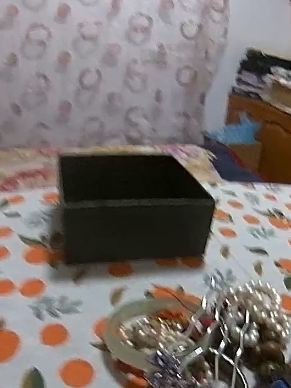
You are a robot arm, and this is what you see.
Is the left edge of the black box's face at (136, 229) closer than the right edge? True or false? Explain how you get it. Normal (right, down, forward): x=0.25, y=0.44, z=-0.87
Result: true
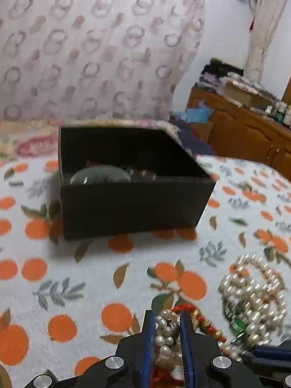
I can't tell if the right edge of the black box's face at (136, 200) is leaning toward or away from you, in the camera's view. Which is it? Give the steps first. Normal (right, down, forward): x=0.31, y=0.59, z=-0.75
Result: away from me
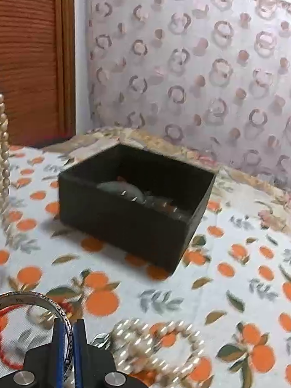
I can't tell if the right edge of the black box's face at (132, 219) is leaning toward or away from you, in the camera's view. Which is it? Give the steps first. Normal (right, down, forward): x=-0.40, y=0.39, z=-0.83
Result: toward me
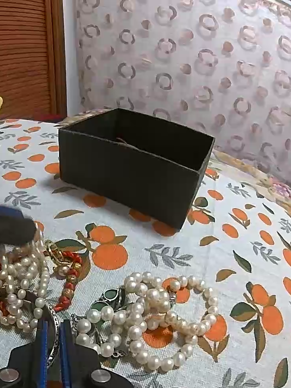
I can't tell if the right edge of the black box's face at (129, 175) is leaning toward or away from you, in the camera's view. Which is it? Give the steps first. Normal (right, down, forward): x=-0.37, y=0.44, z=-0.81
Result: toward me
